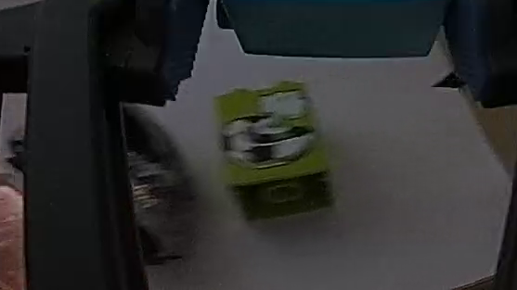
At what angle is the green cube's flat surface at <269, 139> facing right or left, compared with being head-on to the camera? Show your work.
Normal (right, down, forward): [-0.13, -0.51, -0.85]
Result: left by 8°
